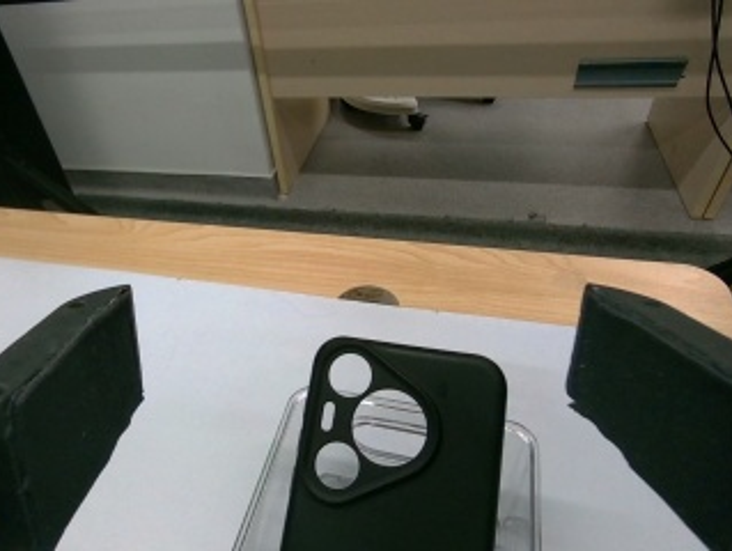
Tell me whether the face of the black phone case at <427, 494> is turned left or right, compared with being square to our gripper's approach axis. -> left
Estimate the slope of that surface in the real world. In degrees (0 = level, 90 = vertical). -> 29 degrees
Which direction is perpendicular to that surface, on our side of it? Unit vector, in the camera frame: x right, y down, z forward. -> x=-0.15, y=-0.32, z=-0.93
